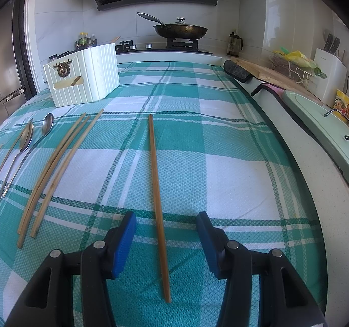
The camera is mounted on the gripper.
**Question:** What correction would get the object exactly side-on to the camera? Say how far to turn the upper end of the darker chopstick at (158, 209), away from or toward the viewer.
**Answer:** Turn it toward the viewer by 41°.

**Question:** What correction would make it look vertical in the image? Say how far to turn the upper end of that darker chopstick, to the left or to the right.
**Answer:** Turn it right by 5°.

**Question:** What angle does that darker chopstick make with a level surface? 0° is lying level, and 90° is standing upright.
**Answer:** 1°.

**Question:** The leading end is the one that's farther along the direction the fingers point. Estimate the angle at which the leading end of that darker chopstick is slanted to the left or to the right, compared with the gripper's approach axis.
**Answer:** Left by 8°.

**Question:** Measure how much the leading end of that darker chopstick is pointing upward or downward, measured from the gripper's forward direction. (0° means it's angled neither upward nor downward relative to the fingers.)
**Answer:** Up by 35°.

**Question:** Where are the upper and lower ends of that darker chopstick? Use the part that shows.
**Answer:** (150, 114) and (168, 303)

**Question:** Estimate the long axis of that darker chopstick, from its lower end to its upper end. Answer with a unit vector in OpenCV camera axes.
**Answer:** x=-0.14, y=-0.72, z=0.68

